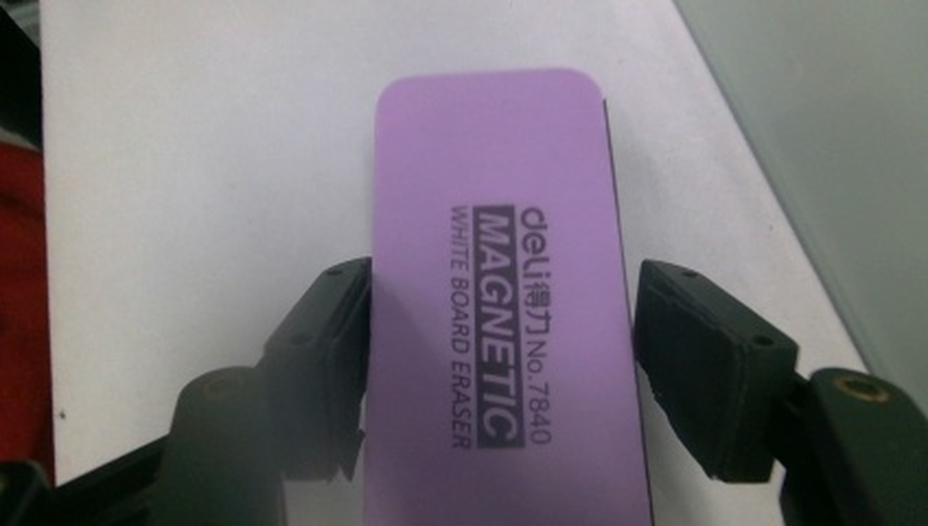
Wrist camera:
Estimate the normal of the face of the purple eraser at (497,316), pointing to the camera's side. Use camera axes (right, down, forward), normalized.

x=-0.08, y=-0.24, z=-0.97

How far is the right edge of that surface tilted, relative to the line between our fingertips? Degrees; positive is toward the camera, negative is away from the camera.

5

